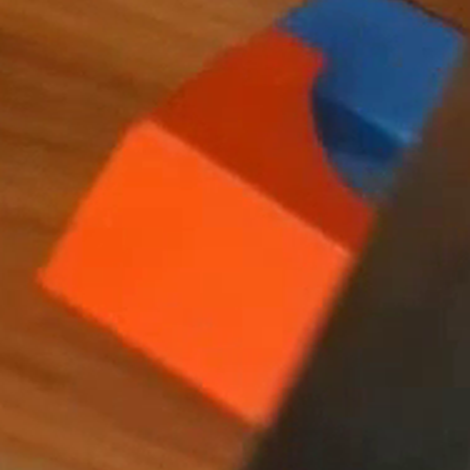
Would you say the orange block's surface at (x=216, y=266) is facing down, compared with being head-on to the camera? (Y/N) Y
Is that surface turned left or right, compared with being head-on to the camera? left
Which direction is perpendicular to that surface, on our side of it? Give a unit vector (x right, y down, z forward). (-0.62, 0.35, -0.71)
